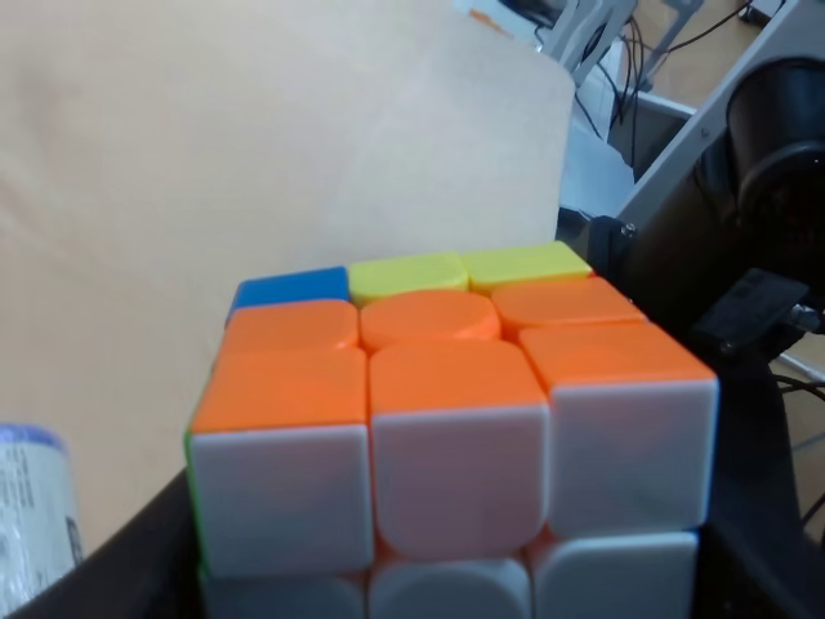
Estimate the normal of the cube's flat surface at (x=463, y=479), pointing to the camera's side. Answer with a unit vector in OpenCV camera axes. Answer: [0.05, 0.33, -0.94]
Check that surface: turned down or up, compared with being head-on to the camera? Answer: down
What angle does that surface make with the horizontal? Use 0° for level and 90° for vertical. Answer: 55 degrees
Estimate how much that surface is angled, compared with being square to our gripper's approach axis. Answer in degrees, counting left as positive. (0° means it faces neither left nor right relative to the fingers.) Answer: -2
